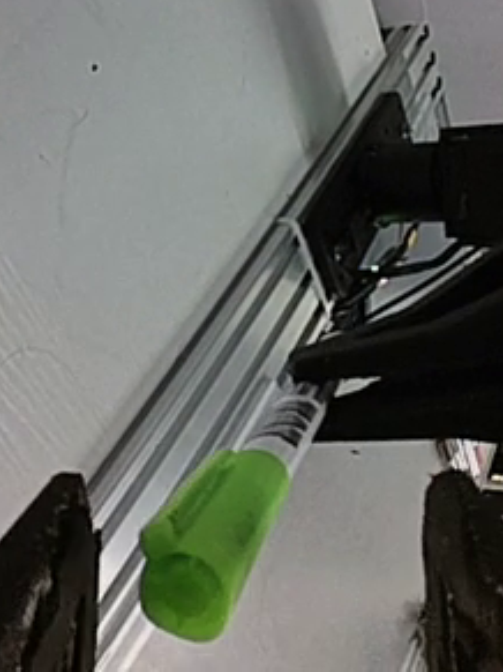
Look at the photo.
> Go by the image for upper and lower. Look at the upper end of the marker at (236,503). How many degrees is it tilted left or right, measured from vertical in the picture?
right by 33°
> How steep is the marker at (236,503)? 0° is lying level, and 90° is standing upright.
18°
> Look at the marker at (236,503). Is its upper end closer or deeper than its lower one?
deeper
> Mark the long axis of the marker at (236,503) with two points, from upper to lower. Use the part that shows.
(314,380) and (153,624)
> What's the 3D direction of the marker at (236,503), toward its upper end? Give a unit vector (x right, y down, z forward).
[0.24, -0.21, 0.95]
